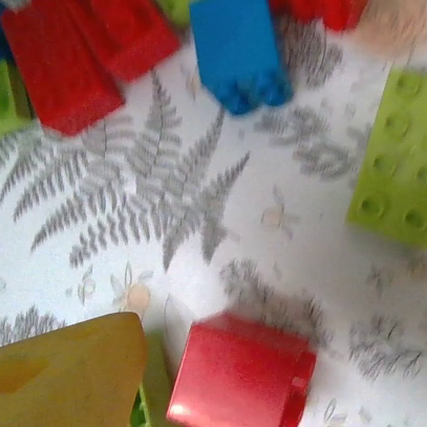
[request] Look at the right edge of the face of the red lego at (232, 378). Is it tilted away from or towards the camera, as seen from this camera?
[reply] Towards the camera
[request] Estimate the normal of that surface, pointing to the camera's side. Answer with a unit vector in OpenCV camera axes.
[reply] x=-0.34, y=-0.11, z=-0.94
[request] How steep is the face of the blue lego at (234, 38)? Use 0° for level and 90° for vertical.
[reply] 1 deg
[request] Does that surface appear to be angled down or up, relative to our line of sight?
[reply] Up
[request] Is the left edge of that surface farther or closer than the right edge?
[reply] Farther
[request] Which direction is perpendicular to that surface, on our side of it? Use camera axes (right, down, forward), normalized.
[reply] x=-0.36, y=-0.10, z=-0.93
